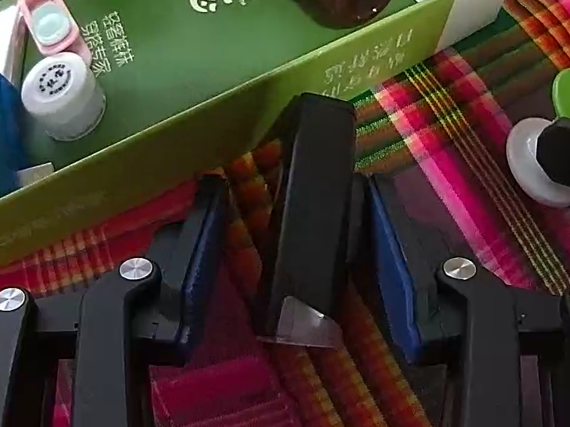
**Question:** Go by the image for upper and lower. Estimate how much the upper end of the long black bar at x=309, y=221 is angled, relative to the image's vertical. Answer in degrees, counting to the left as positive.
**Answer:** -7

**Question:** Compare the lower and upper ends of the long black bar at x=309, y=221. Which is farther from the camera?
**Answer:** the upper end

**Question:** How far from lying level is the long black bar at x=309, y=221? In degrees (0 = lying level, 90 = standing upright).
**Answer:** 2°

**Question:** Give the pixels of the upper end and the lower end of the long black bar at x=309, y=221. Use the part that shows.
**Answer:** x=323, y=95 and x=293, y=346

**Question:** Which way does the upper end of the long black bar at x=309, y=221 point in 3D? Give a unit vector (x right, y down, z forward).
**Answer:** (0.13, -0.95, 0.27)

